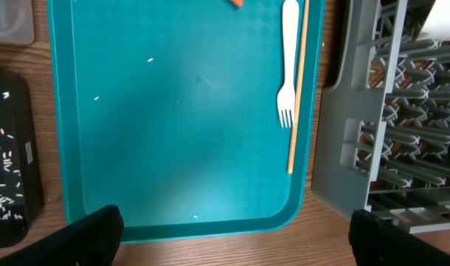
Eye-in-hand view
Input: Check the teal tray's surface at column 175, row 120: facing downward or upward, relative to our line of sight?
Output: downward
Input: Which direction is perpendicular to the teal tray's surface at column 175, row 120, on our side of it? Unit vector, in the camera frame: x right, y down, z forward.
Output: (0.18, 0.19, -0.97)
